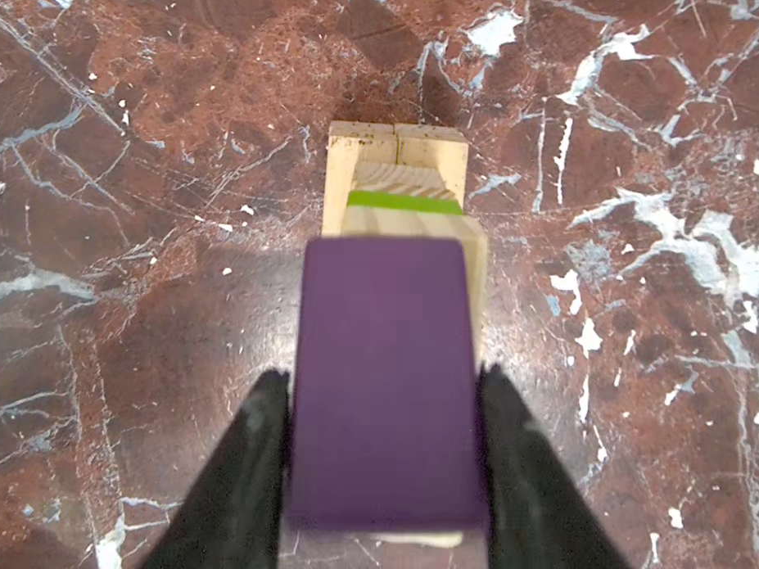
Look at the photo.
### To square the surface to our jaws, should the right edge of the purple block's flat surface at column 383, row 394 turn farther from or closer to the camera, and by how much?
turn it 5 deg farther from the camera

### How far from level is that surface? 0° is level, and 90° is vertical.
36 deg

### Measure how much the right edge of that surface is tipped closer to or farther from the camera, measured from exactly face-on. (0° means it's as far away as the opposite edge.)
4 deg closer

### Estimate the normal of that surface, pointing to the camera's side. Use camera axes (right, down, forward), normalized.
x=-0.08, y=-0.22, z=-0.97

